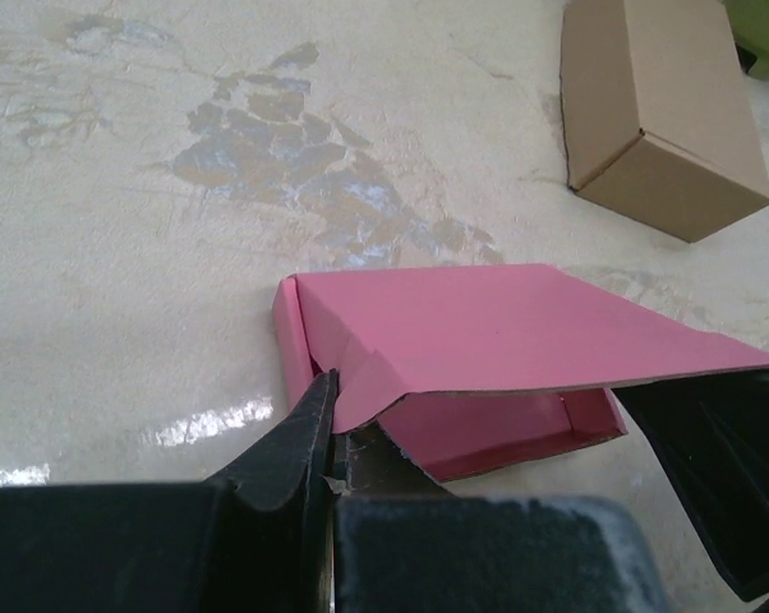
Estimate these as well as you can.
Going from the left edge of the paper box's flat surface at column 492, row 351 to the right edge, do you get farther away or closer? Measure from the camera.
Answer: farther away
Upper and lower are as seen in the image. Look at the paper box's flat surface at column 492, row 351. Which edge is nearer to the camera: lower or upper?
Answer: the lower edge
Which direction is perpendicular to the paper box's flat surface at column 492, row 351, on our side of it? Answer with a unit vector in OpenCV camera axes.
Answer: [0.08, -0.95, -0.30]
